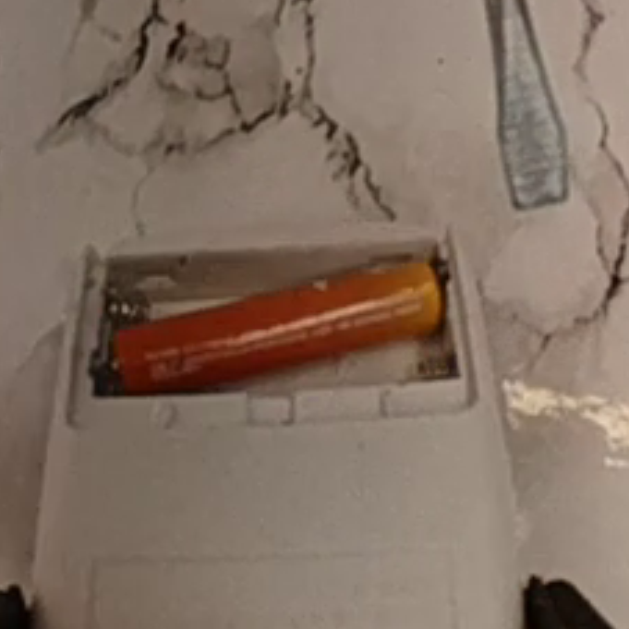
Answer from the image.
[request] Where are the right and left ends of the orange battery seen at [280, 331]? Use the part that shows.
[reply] [441, 288] and [117, 370]
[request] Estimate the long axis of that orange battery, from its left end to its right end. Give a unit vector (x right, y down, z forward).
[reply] x=0.96, y=-0.25, z=0.15
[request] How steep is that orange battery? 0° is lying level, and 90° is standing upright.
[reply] 19 degrees
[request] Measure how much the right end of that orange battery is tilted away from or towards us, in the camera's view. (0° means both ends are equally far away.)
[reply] 7 degrees away
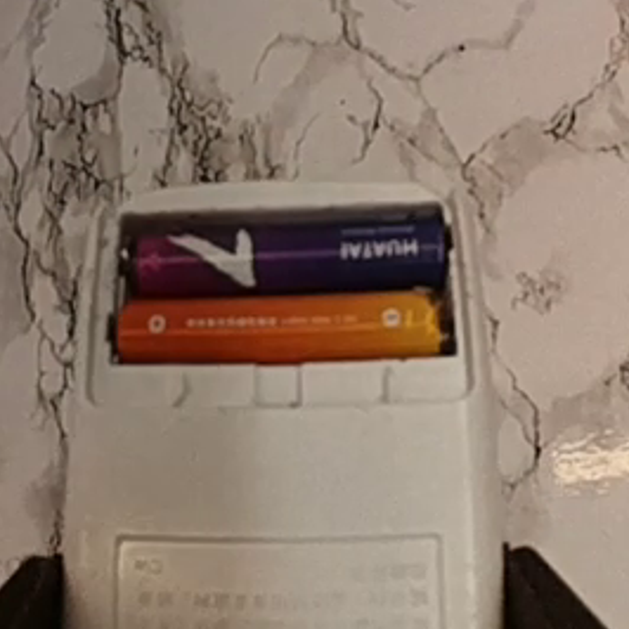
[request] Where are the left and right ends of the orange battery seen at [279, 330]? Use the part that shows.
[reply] [116, 333] and [442, 324]
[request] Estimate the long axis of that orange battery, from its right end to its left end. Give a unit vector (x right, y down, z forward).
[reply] x=-1.00, y=0.03, z=0.05
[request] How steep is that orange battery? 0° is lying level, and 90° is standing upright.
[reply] 15 degrees
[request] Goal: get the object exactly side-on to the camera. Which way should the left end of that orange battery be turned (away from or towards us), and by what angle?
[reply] turn it 5 degrees towards us
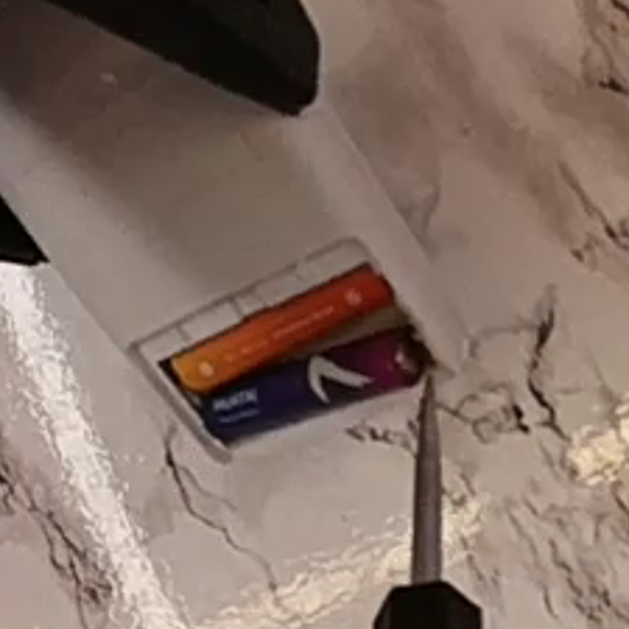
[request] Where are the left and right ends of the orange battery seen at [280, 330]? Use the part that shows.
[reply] [176, 382] and [385, 279]
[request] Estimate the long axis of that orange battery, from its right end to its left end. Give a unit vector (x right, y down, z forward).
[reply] x=-0.80, y=0.39, z=0.46
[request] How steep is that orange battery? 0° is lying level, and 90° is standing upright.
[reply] 19 degrees
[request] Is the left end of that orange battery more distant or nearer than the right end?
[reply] more distant
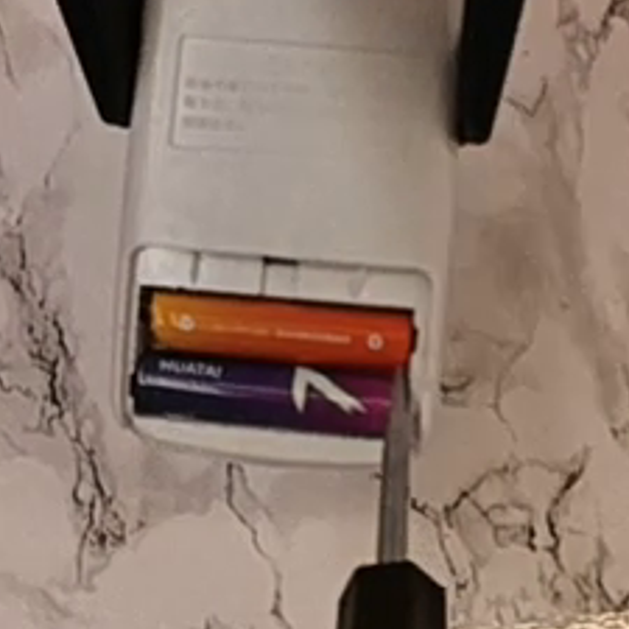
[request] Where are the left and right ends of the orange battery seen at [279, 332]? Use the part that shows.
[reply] [147, 320] and [412, 343]
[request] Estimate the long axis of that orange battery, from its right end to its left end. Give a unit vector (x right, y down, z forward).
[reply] x=-0.99, y=-0.08, z=0.06
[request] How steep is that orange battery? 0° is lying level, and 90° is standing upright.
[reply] 9 degrees
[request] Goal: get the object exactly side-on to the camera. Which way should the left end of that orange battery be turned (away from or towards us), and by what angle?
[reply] turn it 6 degrees towards us
